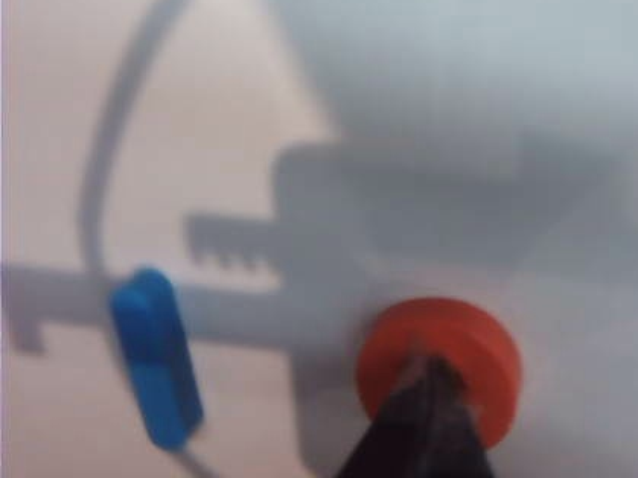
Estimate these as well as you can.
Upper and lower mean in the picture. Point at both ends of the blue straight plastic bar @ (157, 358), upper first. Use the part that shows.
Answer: (134, 272) and (182, 447)
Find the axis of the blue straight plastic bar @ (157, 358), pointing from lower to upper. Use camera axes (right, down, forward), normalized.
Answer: [-0.15, -0.85, -0.51]
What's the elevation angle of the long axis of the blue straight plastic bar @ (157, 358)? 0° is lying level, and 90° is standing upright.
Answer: 1°
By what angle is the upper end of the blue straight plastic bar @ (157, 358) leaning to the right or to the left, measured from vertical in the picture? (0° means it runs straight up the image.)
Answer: left by 15°
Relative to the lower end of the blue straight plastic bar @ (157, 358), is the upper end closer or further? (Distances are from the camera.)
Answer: closer
